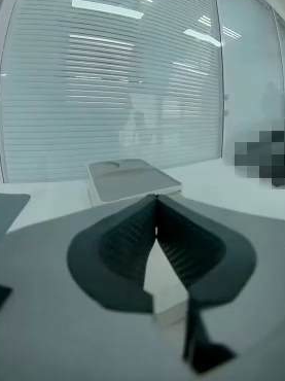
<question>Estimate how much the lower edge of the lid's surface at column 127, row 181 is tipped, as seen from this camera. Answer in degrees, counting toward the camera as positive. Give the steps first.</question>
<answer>Normal (right, down, forward): [0.01, -0.88, -0.48]
Result: 65</answer>
